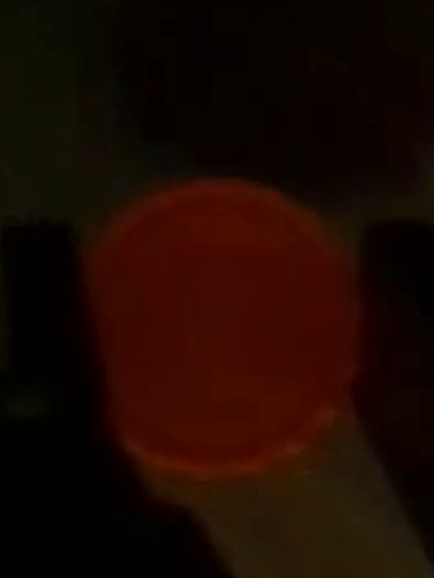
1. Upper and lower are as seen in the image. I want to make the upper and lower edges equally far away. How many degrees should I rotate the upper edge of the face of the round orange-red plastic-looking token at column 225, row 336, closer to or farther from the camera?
turn it 13 degrees closer to the camera
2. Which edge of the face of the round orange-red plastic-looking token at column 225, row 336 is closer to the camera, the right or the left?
left
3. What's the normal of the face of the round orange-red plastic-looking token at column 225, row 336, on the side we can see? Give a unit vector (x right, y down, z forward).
[0.15, -0.26, -0.96]
